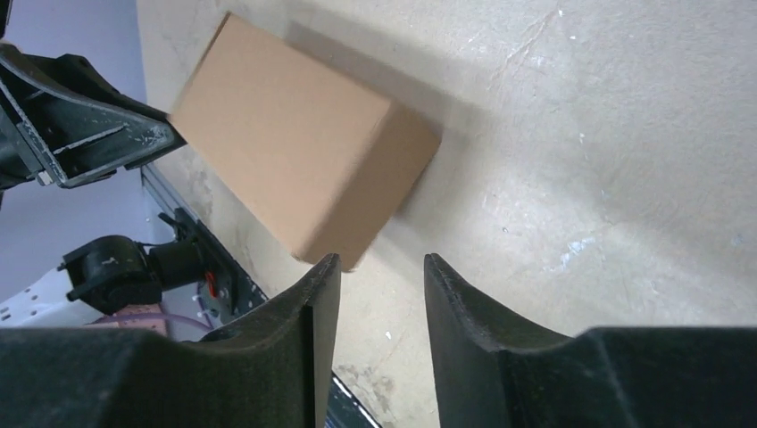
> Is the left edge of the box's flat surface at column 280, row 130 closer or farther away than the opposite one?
farther away
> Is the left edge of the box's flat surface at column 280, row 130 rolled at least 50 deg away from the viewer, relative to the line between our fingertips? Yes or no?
no
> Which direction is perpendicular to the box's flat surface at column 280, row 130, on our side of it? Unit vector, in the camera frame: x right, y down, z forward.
(-0.54, -0.15, -0.83)
